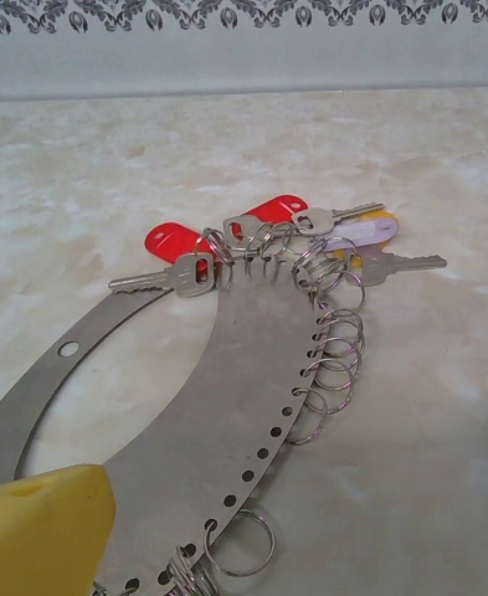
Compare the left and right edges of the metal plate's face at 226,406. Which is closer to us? right
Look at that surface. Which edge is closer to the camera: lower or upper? lower
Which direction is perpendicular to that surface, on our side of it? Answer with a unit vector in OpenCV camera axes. (-0.16, -0.69, -0.71)
